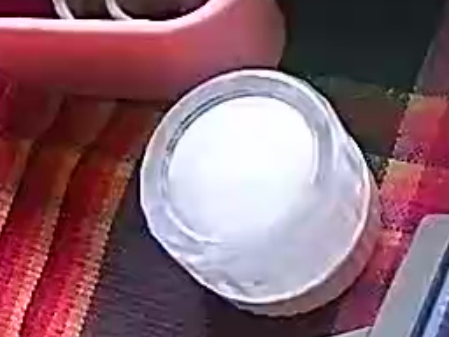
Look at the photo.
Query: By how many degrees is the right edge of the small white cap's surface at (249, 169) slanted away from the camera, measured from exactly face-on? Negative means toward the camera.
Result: -26
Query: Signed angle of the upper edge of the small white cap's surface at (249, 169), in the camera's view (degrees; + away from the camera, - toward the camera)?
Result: 24
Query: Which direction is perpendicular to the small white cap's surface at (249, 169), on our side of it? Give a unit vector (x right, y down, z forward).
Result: (-0.43, -0.38, -0.82)
